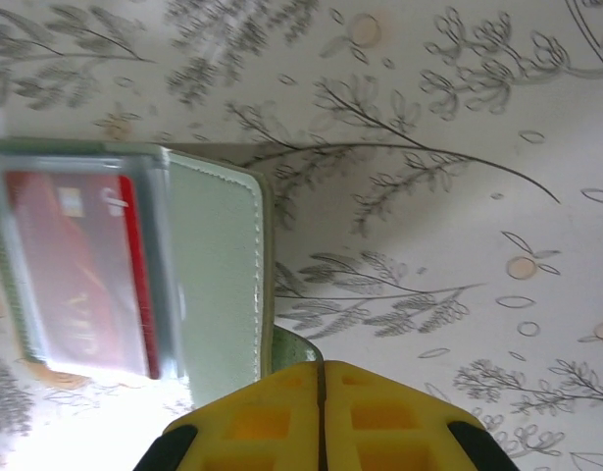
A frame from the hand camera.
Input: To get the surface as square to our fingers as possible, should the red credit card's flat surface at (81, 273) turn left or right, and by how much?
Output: Turn it right by 13°.
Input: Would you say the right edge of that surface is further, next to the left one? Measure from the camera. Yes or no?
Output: No.
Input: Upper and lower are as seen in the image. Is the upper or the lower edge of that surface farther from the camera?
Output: The lower edge.
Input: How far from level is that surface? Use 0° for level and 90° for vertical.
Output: 4°.
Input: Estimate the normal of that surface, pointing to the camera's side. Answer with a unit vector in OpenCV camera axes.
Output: [-0.25, 0.36, -0.90]
